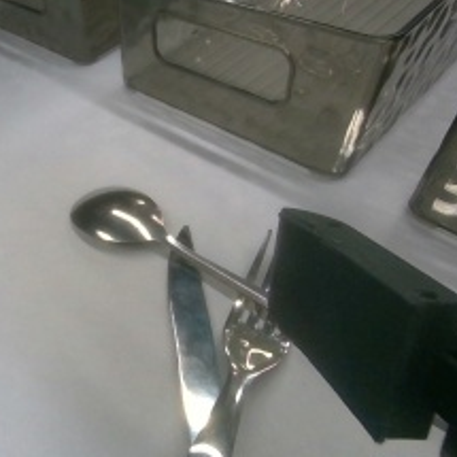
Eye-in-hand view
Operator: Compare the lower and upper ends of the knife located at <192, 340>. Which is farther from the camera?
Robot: upper
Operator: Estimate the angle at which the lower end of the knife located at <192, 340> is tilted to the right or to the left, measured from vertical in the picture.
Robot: right by 7 deg
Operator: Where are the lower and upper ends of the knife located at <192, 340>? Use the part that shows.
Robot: <205, 438> and <181, 252>
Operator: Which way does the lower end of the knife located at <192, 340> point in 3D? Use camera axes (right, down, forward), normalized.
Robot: (0.16, 0.75, -0.65)
